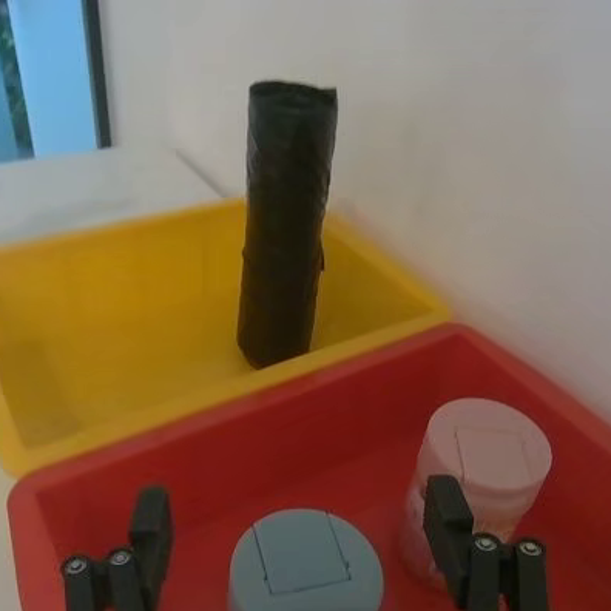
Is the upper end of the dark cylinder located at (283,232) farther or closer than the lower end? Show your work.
Ends: upper (296,83); lower (271,367)
Axis, lower to upper (right, down, forward): [0.10, -0.82, -0.56]
Result: closer
